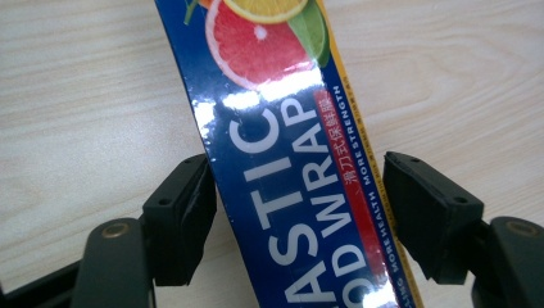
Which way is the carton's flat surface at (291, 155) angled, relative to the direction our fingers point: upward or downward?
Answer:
Up.
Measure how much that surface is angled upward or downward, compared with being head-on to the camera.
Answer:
0 degrees.
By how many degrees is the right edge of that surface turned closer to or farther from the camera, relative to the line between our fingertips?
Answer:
Farther by 2 degrees.
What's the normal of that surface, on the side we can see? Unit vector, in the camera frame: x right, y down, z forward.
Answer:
(0.03, -0.02, -1.00)
